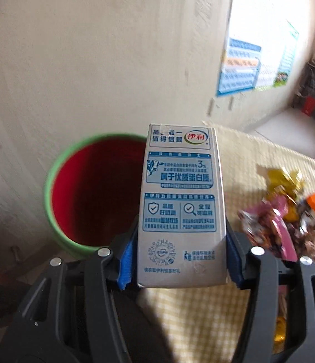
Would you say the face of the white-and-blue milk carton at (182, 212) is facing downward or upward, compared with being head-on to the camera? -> Up
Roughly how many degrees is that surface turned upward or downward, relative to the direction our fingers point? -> 39 degrees up
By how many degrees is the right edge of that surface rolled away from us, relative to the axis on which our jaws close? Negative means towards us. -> 3
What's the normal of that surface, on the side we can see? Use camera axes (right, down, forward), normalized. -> (-0.06, -0.37, -0.93)
